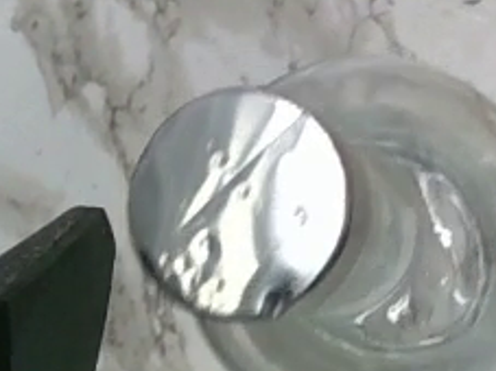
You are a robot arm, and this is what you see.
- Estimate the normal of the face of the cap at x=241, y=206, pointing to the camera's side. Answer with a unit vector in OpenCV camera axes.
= [-0.30, -0.11, -0.95]
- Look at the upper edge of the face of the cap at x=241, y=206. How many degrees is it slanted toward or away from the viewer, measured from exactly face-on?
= away from the viewer by 5 degrees
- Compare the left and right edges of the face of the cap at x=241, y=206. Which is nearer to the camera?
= the right edge
